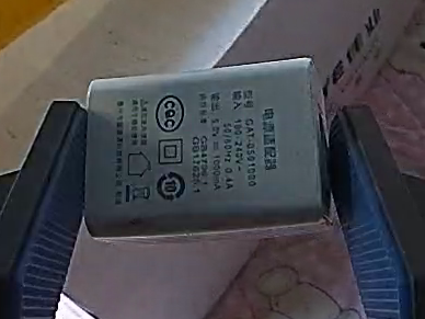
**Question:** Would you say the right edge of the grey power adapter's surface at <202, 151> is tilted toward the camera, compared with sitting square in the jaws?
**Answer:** yes

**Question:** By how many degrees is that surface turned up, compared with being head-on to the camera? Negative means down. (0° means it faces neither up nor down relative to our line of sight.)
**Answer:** 12

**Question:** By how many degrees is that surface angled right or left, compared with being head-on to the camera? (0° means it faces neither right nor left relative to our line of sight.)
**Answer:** 14° left

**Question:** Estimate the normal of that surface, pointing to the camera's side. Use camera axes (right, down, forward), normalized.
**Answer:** [-0.22, -0.20, -0.96]

